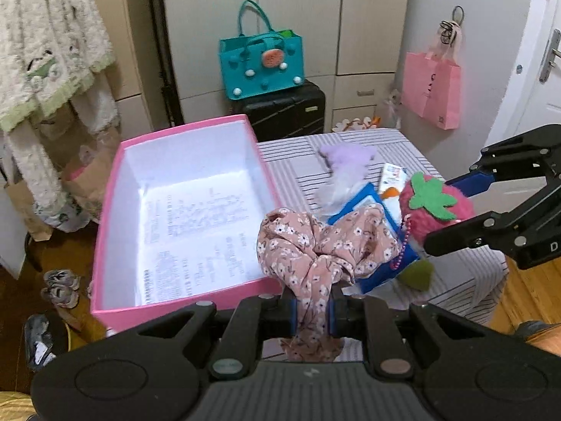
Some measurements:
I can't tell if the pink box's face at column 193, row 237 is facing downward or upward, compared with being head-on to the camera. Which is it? Up
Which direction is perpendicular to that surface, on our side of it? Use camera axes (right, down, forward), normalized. x=-0.02, y=-0.68, z=-0.73
